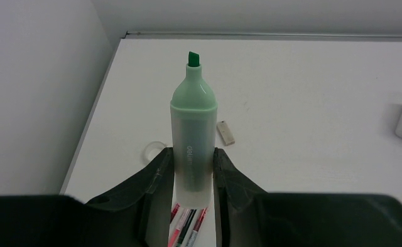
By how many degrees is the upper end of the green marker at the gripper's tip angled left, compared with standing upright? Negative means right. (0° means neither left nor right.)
-11

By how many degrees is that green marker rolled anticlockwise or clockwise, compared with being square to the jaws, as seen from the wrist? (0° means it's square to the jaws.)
2° clockwise

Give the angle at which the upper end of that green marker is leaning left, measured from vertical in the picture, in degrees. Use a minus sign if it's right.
0

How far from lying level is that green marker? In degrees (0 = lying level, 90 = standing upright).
63°

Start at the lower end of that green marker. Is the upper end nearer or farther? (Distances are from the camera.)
nearer

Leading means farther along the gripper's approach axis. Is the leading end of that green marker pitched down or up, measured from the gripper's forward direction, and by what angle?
71° up

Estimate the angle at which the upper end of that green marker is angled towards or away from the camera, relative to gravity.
25° away

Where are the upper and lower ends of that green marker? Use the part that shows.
(193,52) and (193,208)

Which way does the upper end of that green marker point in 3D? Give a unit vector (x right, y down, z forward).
[0.02, -0.85, -0.52]

